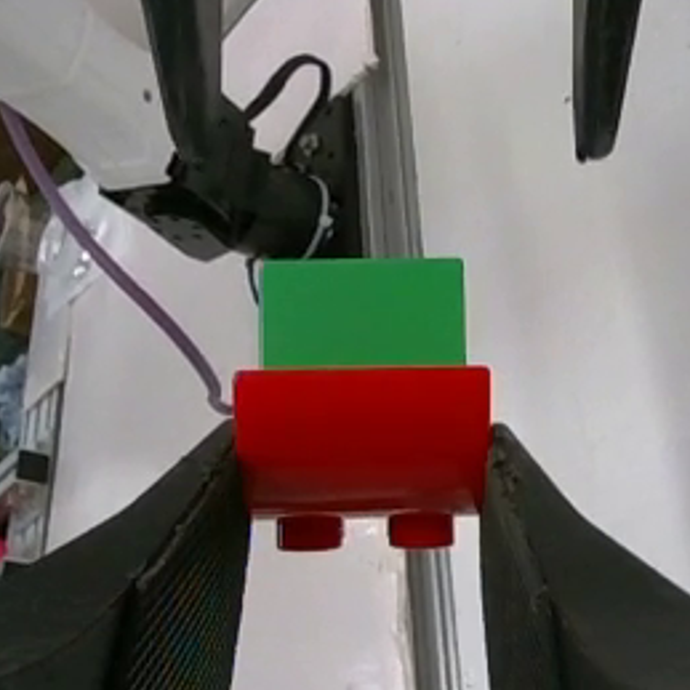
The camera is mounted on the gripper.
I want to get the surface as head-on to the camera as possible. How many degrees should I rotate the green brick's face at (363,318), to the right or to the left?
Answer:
turn it 1° to the left
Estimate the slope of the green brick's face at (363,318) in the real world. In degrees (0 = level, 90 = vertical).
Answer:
55°
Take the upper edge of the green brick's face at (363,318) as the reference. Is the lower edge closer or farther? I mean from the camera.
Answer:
closer
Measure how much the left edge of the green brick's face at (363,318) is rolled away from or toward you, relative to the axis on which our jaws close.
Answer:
3° toward me
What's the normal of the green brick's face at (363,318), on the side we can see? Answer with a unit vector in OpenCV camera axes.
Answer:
[-0.01, -0.19, -0.98]
